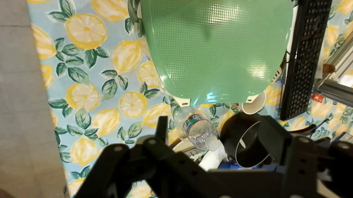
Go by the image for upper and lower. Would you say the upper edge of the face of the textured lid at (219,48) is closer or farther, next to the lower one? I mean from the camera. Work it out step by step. Normal (right, down, forward): [0.34, 0.38, -0.86]
Result: closer
